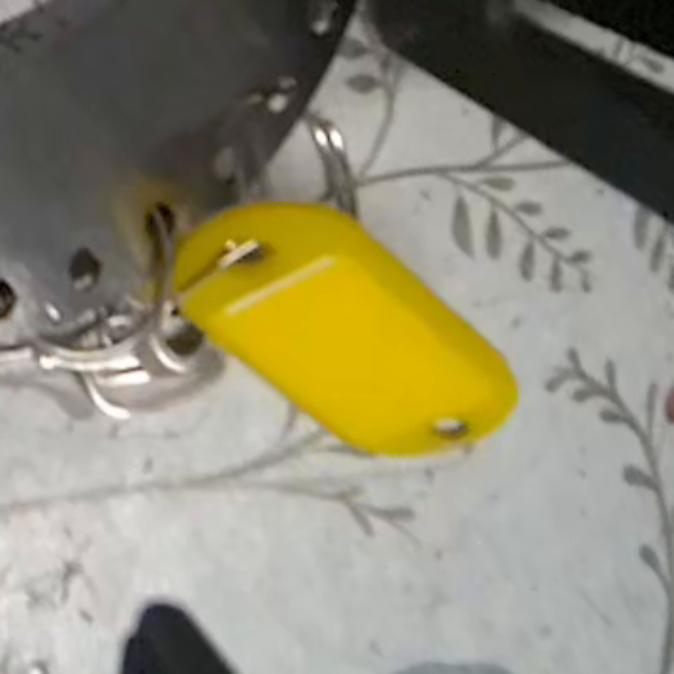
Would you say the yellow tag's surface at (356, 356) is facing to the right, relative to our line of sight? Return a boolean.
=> True
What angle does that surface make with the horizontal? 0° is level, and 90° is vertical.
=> 37°.
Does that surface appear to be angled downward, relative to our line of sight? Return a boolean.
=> True
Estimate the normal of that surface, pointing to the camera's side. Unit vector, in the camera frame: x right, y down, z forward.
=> (0.27, 0.64, -0.72)
